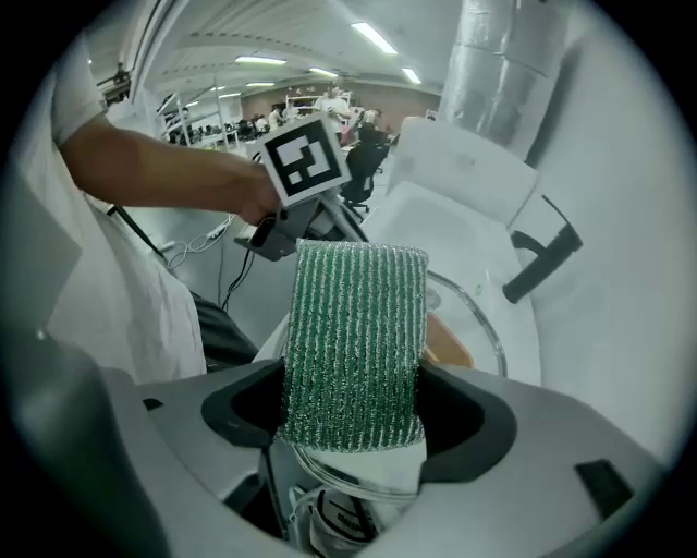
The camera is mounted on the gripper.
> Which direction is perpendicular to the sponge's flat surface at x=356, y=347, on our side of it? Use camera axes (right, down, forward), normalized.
[0.00, -0.32, -0.95]
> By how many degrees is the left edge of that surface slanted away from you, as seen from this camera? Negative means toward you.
-3
